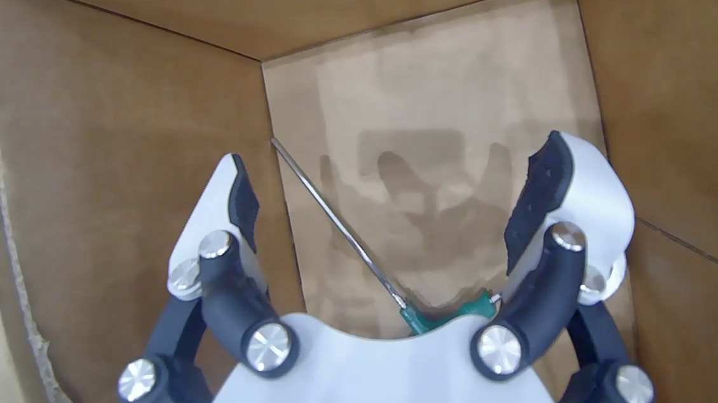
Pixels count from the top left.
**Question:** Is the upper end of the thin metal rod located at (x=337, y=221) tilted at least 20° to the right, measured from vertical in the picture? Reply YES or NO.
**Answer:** NO

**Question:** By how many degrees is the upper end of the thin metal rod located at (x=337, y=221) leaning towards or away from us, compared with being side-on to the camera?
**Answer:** away by 1°

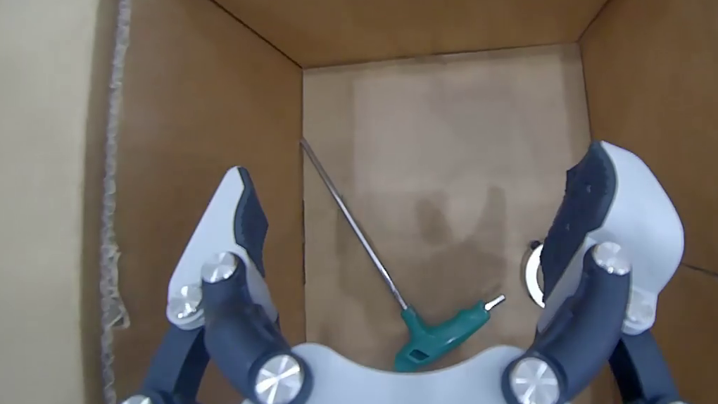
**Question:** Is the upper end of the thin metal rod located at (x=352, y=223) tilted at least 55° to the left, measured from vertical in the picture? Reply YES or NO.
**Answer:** NO

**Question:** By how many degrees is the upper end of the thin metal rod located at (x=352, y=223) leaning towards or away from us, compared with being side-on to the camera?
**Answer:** away by 6°

